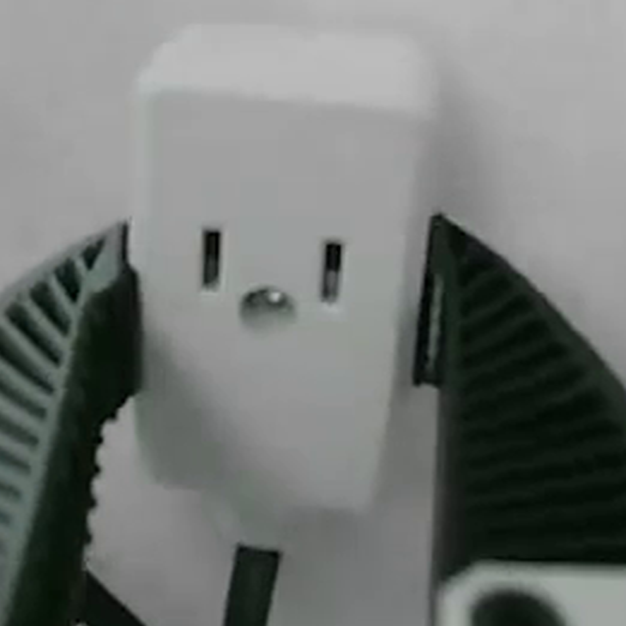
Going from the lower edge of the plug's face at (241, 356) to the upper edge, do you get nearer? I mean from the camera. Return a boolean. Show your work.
Normal (right, down, forward): [-0.07, 0.55, -0.83]
Result: true
